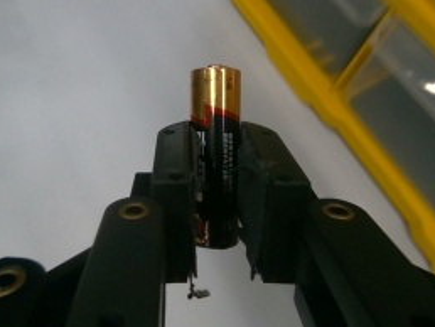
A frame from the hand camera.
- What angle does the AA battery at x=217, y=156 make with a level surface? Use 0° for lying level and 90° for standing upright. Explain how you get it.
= Ends: lower x=216, y=248; upper x=218, y=66
Axis, upper to lower (right, down, forward): [-0.01, 1.00, 0.06]
Up: [0.11, -0.34, -0.94]
Result: 23°
